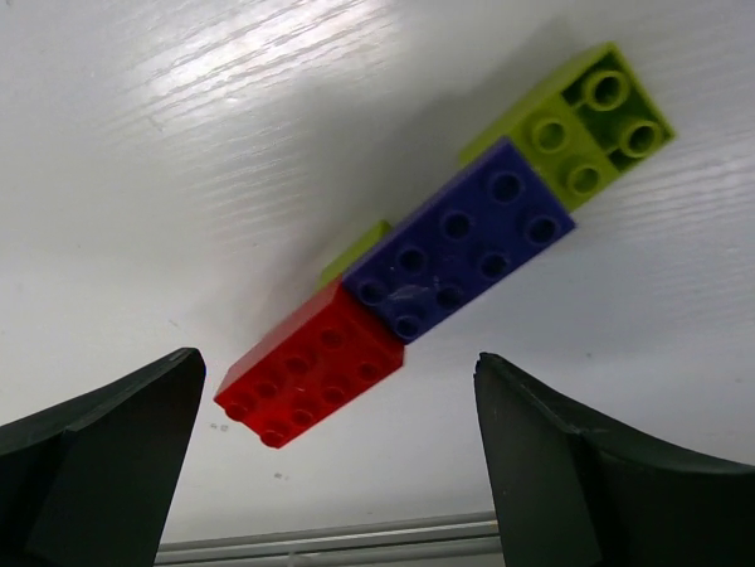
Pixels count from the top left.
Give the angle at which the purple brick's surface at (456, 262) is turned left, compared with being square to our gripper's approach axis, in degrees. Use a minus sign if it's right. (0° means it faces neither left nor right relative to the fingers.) 12
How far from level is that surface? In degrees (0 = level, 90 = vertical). 4 degrees
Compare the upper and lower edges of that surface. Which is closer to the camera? the upper edge
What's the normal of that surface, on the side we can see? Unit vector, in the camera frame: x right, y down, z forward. x=-0.15, y=0.44, z=-0.88
